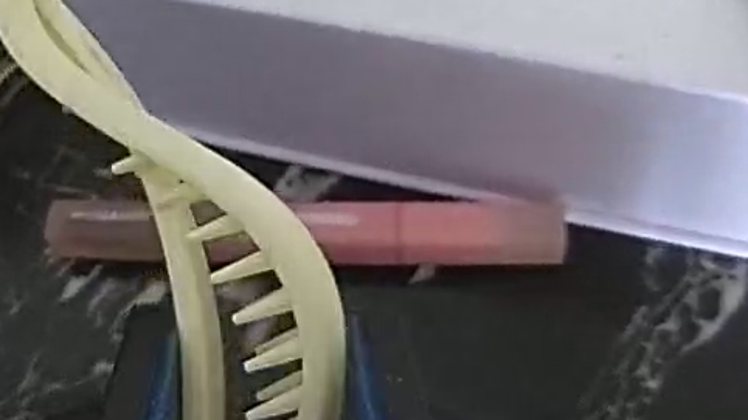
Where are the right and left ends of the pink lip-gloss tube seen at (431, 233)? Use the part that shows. (568, 229) and (293, 235)
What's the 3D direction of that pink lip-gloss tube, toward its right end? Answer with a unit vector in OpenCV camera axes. (1.00, -0.01, -0.10)
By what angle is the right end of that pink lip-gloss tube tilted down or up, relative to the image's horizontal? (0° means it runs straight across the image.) 1 degree up
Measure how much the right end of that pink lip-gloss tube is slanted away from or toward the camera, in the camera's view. 2 degrees toward the camera
